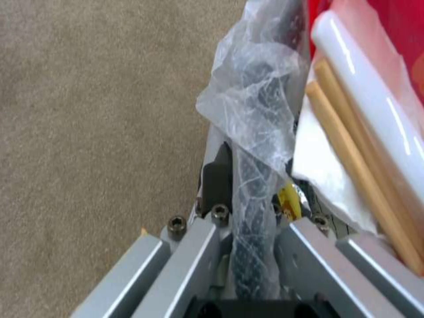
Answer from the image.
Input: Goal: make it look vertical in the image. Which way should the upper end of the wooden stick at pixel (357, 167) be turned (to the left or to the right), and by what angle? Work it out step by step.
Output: Ends: upper (309, 84); lower (420, 274)
Result: turn it 30° right
